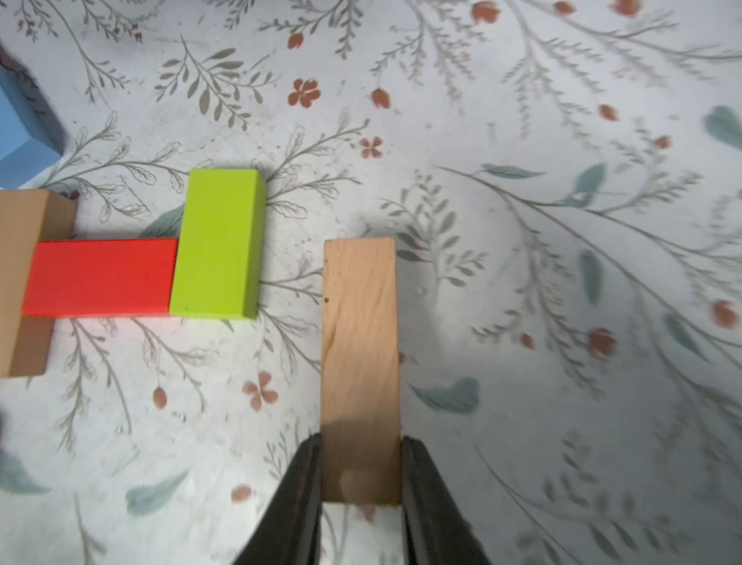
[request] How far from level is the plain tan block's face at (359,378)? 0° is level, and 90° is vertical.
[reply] 4 degrees
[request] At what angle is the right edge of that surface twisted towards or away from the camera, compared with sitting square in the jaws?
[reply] Towards the camera by 3 degrees
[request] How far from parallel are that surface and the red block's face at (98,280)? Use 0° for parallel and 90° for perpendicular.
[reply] 5 degrees
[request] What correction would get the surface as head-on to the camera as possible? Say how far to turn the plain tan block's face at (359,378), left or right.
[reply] Turn it right by 4 degrees
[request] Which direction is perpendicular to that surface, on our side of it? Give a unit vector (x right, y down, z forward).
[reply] (-0.03, -0.27, -0.96)
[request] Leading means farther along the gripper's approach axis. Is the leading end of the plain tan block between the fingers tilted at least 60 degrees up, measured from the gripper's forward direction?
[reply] No
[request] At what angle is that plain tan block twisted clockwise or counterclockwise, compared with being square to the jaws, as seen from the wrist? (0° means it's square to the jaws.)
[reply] Counterclockwise by 4 degrees
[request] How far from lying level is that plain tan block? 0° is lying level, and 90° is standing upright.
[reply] 4 degrees
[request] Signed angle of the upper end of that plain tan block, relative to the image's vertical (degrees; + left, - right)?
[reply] 2
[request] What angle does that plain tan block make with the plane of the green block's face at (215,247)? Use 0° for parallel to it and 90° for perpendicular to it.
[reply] 5 degrees
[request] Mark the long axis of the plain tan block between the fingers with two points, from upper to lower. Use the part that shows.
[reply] (356,238) and (363,504)
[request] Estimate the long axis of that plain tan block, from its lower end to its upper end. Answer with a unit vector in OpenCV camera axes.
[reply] (-0.04, -0.96, 0.28)
